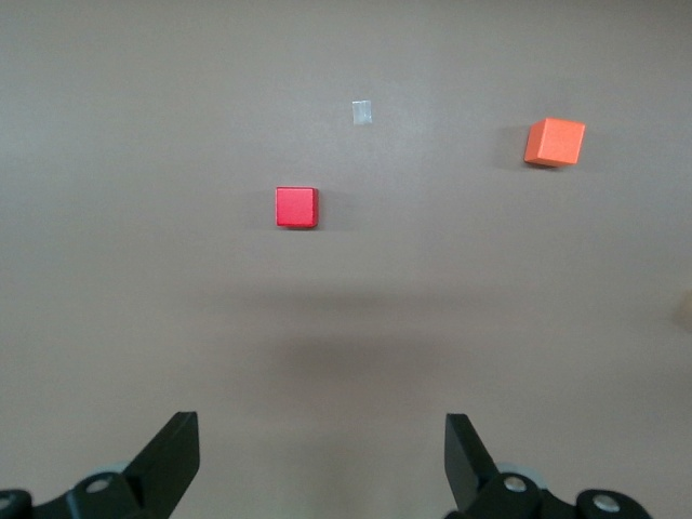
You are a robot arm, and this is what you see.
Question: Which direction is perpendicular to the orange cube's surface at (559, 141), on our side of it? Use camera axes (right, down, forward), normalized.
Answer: (-0.02, 0.20, -0.98)

